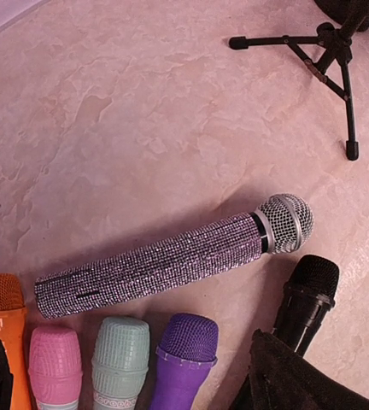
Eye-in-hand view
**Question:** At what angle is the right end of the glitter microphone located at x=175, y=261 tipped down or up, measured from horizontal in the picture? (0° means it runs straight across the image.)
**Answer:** 18° up

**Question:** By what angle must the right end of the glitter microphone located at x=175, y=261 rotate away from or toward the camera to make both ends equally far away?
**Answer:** Turn it 5° toward the camera

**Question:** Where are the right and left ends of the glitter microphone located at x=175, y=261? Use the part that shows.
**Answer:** x=310, y=211 and x=36, y=302

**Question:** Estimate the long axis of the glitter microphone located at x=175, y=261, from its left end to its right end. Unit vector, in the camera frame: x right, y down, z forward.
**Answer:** [0.94, -0.31, 0.15]

